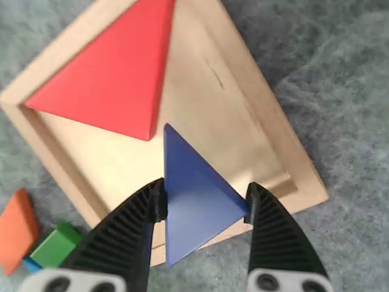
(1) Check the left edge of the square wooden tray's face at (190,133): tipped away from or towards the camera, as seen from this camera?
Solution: away from the camera
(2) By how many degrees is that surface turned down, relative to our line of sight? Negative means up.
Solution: 17
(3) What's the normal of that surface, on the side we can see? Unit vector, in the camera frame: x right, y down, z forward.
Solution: (-0.27, 0.32, -0.91)
